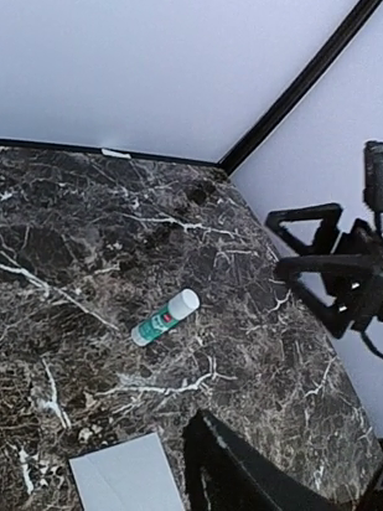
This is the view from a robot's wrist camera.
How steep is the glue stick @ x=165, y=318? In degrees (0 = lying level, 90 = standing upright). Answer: 88°.
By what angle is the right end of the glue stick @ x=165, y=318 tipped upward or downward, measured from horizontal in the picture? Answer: Up by 37°.
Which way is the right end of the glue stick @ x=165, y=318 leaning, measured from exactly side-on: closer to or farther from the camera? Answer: Closer.
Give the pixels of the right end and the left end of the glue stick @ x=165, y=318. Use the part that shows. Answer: x=196, y=294 and x=134, y=341
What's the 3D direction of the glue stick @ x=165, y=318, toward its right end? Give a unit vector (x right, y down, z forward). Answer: [0.66, -0.57, -0.48]
